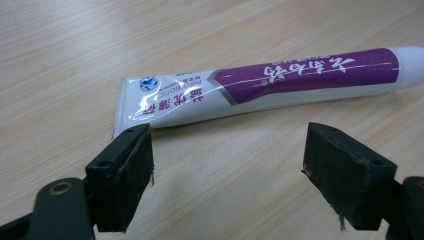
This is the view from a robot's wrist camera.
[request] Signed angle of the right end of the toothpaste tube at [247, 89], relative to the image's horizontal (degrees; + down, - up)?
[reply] -8
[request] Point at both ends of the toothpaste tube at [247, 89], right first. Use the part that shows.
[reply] [423, 65] and [108, 108]
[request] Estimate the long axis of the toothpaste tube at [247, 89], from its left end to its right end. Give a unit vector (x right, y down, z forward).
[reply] [0.99, -0.13, -0.06]
